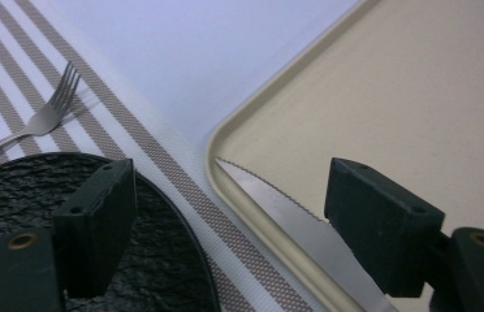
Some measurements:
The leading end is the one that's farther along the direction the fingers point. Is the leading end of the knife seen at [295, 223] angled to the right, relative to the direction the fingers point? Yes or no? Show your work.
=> Ends: left [219, 155]; right [395, 311]
Axis, right to left (right, down, forward): (-0.73, -0.63, 0.28)
Fingers: (-0.11, -0.30, 0.95)
Result: no
